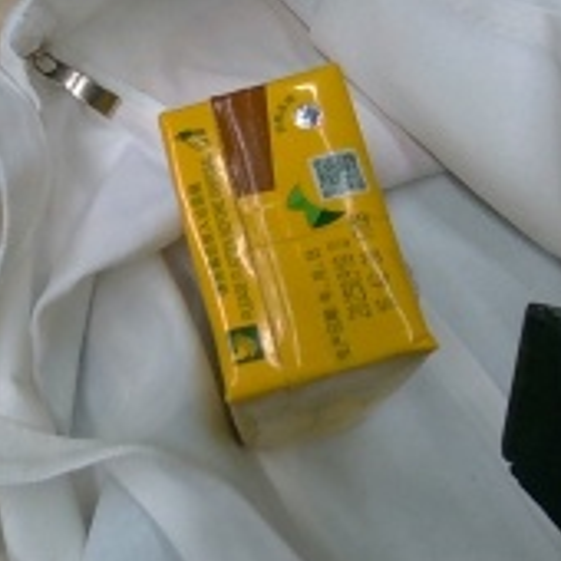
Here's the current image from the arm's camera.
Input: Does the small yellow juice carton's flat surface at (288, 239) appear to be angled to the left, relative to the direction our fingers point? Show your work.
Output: Normal (right, down, forward): x=0.01, y=-0.28, z=-0.96
Fingers: x=-0.15, y=-0.30, z=0.94
Result: Yep
